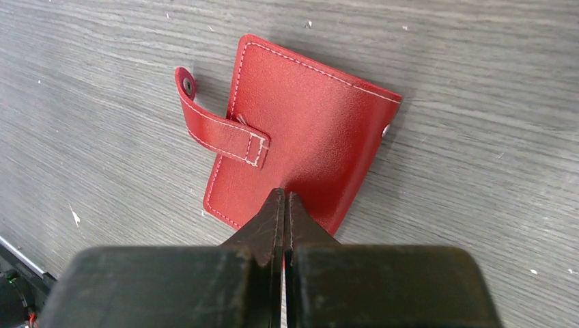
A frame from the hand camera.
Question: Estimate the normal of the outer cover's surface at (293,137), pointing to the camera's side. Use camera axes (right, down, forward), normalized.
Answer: x=-0.41, y=0.24, z=-0.88

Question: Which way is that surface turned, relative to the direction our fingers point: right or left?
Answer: Left

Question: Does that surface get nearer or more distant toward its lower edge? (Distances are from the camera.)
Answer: More distant

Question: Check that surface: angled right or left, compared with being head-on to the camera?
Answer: Left

